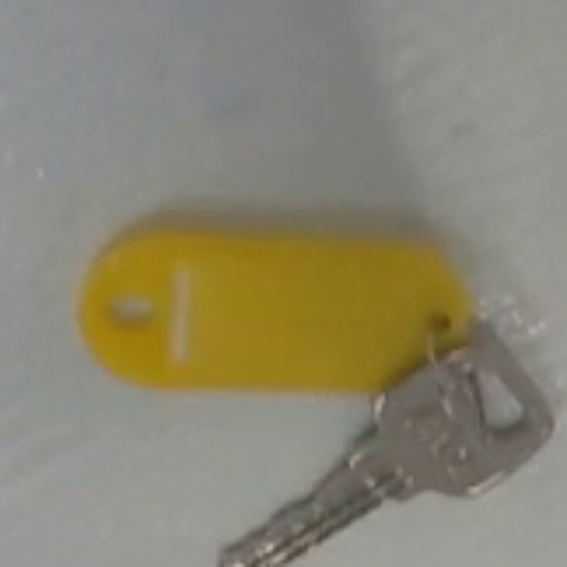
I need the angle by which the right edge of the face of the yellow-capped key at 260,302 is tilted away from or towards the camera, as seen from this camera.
9° away

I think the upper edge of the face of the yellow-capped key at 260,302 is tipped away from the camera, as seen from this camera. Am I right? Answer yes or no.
no

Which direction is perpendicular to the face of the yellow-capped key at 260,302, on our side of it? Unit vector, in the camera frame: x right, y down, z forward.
[0.15, 0.41, -0.90]

